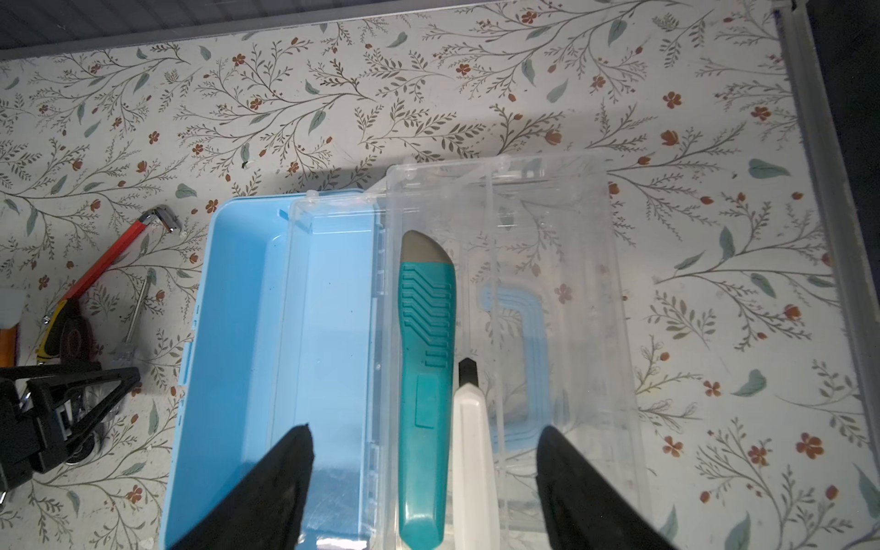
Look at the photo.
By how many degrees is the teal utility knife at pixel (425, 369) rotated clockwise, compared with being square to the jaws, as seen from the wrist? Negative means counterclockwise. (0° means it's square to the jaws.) 1
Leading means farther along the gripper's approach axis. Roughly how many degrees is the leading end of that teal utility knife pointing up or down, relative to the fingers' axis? Up by 53 deg
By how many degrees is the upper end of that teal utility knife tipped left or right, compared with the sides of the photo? Right by 1 deg
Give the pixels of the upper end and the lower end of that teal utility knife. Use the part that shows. (426, 230) and (423, 549)
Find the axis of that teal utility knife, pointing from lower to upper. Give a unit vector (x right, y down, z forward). x=0.00, y=-0.99, z=0.16
